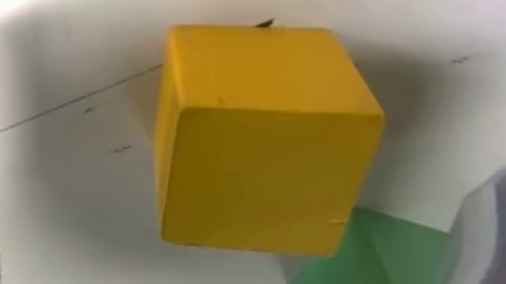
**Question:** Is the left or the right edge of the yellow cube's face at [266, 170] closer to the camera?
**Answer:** The left edge

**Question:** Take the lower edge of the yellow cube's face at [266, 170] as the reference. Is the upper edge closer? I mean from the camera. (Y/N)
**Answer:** Y

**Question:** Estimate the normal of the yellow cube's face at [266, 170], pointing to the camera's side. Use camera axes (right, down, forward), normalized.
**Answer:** (0.16, 0.50, -0.85)

